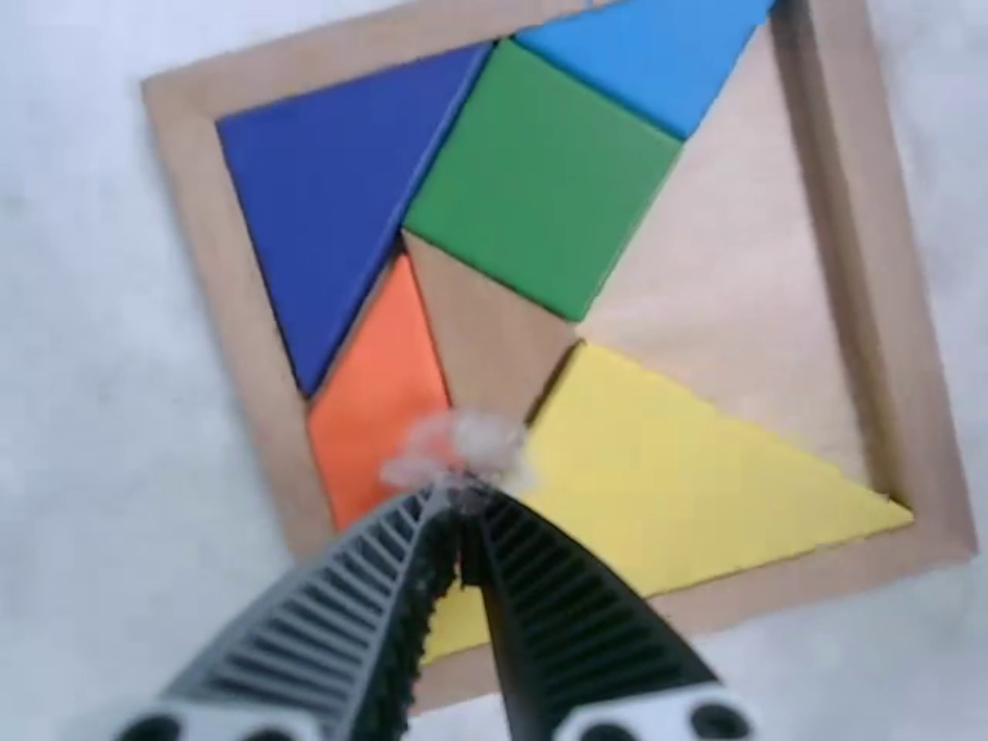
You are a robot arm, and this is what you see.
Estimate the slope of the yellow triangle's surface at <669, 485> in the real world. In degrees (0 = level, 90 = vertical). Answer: 4 degrees
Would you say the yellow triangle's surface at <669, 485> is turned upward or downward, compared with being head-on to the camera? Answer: Down
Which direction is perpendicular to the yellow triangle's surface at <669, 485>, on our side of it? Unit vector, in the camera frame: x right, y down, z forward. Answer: (0.02, 0.20, -0.98)
